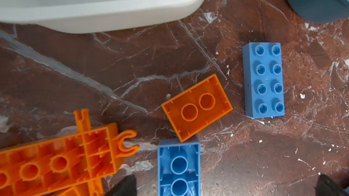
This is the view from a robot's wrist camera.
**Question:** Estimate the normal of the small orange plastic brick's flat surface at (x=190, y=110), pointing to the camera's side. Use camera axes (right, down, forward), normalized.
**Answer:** (-0.03, -0.01, -1.00)

